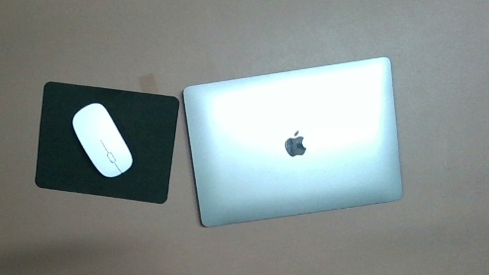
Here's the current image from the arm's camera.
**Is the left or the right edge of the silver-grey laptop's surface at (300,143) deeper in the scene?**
Right

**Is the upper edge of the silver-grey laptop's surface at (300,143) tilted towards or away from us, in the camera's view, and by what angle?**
Away by 2°

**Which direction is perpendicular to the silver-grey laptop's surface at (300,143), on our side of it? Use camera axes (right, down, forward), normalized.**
x=0.14, y=-0.05, z=-0.99

